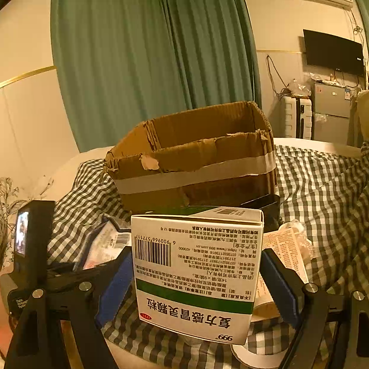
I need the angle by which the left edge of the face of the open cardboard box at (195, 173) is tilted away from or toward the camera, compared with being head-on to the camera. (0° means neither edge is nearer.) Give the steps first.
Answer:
Normal (right, down, forward): (-0.08, 0.63, -0.77)
Result: 3° away
